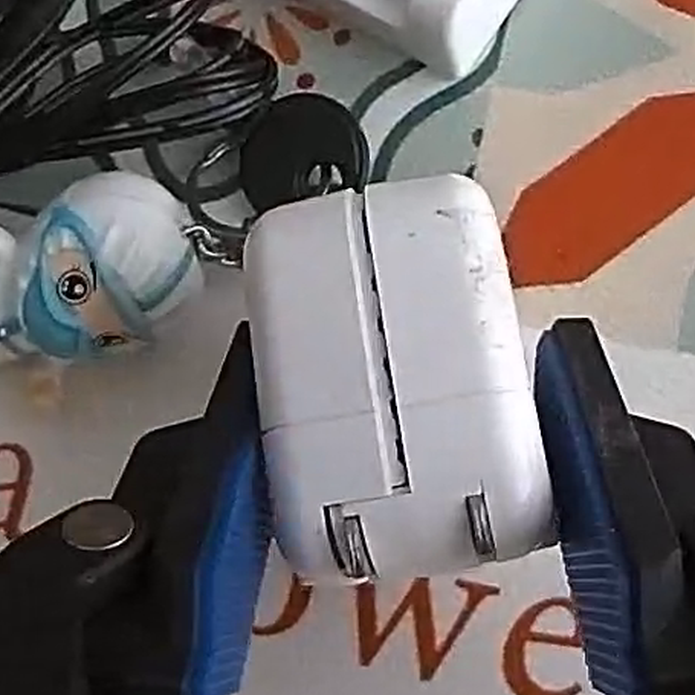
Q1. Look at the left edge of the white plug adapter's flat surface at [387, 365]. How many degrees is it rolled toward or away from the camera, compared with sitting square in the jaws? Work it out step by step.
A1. Normal (right, down, forward): x=-0.16, y=-0.20, z=-0.97
Line between the fingertips: x=1.00, y=0.01, z=-0.06
Result: Away by 6 degrees.

